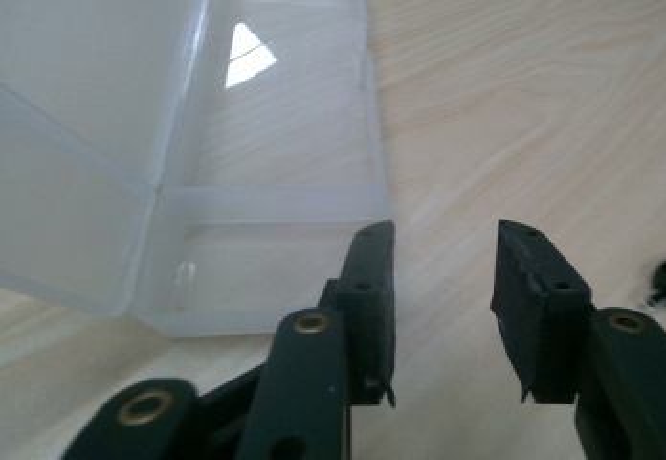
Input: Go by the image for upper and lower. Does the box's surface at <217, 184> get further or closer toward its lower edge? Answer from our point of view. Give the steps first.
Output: Normal (right, down, forward): (-0.01, -0.51, -0.86)
Result: Closer.
